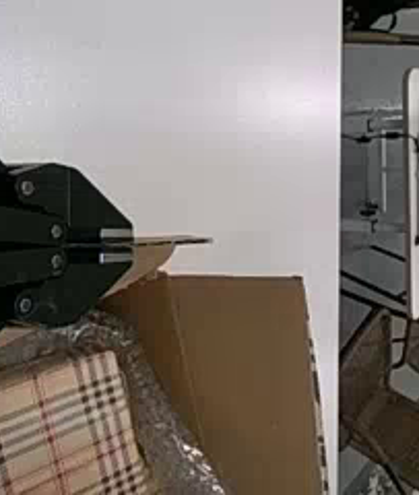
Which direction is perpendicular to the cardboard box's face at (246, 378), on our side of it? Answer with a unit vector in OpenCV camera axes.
(-0.42, 0.21, -0.88)
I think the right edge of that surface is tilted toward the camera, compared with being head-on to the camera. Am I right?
Yes
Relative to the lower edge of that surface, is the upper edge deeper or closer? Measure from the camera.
Closer
